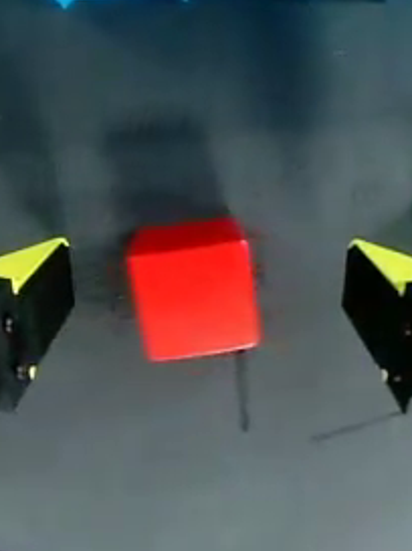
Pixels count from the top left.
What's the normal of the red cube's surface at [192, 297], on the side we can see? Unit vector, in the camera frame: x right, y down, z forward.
(0.08, 0.27, -0.96)

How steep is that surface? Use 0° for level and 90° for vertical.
3 deg

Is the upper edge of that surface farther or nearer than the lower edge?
nearer

